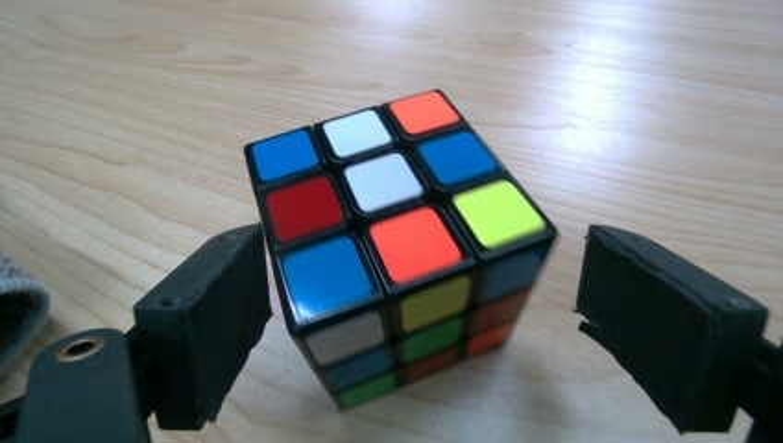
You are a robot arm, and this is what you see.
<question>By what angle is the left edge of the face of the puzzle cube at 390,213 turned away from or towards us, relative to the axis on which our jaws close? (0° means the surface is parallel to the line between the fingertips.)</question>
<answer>Away by 3 degrees</answer>
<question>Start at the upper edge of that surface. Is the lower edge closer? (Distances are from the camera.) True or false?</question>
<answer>True</answer>
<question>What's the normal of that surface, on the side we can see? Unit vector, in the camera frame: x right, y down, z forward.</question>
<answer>(-0.04, -0.58, -0.81)</answer>
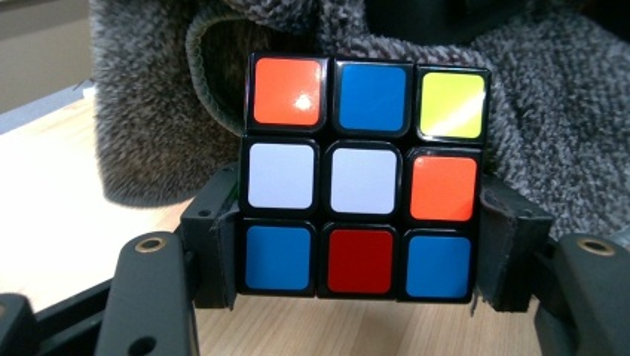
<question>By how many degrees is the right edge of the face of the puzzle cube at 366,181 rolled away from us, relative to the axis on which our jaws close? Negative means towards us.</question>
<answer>-1</answer>
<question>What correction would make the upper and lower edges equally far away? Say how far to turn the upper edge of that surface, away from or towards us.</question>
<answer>Turn it away from us by 5 degrees</answer>
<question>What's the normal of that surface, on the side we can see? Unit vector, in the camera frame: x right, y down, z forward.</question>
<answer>(-0.01, 0.07, -1.00)</answer>
